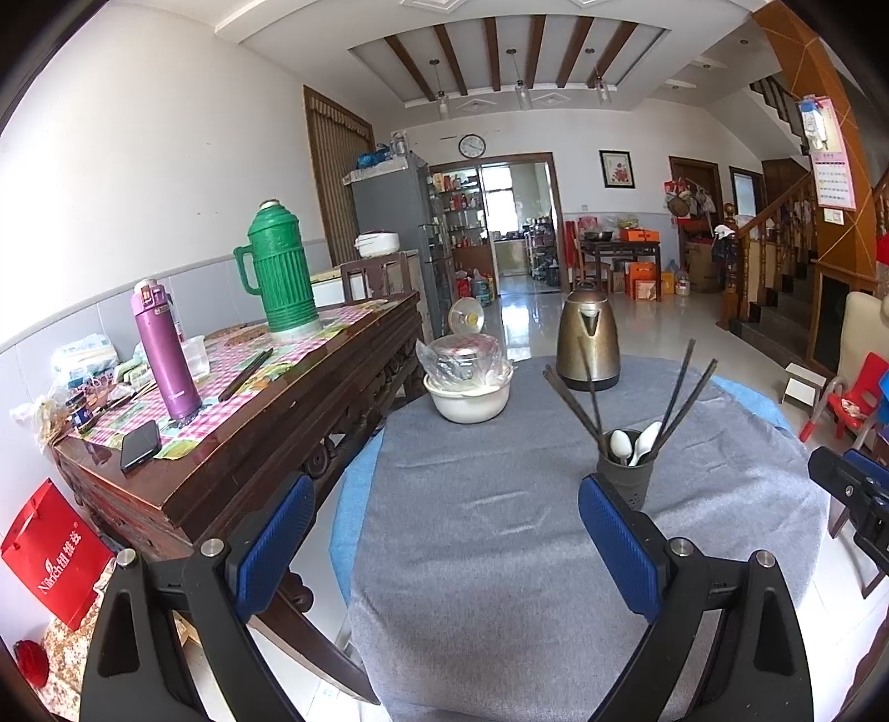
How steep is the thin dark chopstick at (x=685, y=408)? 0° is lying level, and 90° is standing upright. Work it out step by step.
Ends: upper (x=716, y=359); lower (x=651, y=455)
Axis, lower to upper (right, down, forward): [0.31, -0.84, -0.45]
Up: [-0.16, -0.92, -0.35]
Result: 62 deg.
